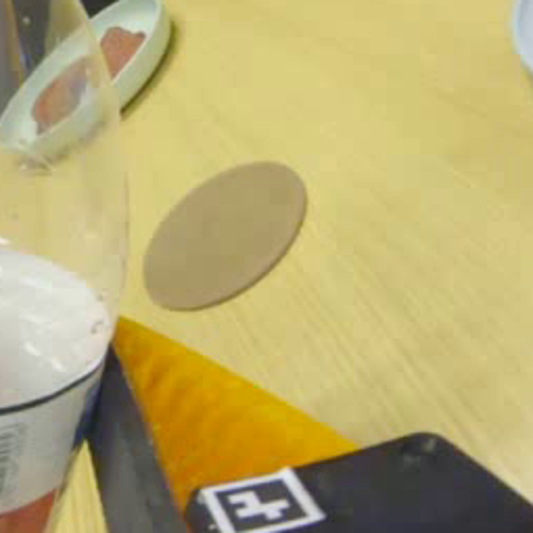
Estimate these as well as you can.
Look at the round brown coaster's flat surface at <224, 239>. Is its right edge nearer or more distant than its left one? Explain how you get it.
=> Normal (right, down, forward): [-0.48, -0.53, -0.70]
Result: Nearer
